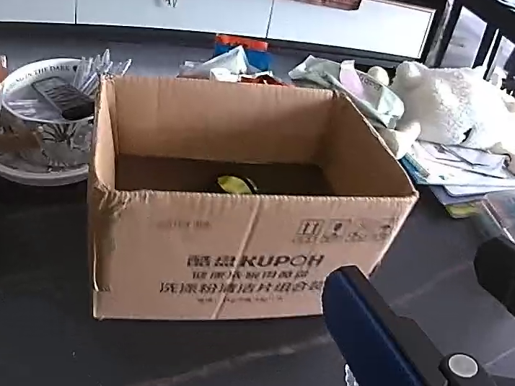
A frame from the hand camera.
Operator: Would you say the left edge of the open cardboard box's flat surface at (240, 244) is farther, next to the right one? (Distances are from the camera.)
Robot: No
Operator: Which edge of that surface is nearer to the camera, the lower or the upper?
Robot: Upper
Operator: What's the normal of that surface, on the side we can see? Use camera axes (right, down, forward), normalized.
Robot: [0.21, 0.69, -0.69]
